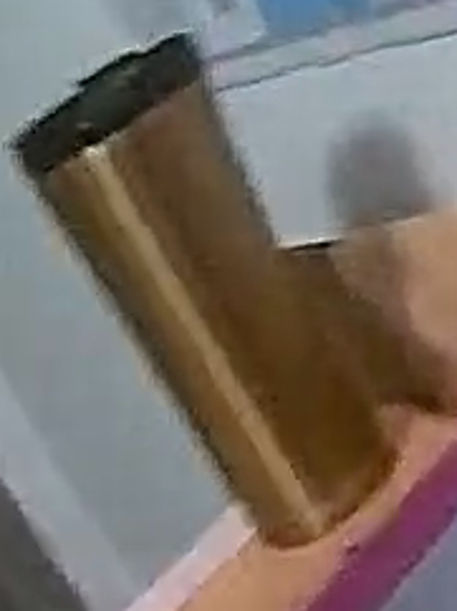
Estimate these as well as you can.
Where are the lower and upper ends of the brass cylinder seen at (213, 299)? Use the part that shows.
(345, 518) and (93, 75)

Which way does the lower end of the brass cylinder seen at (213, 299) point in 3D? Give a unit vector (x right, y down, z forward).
[0.50, 0.81, 0.31]

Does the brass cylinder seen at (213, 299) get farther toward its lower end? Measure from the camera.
yes

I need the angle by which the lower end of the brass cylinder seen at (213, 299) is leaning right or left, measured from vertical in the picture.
30 degrees right

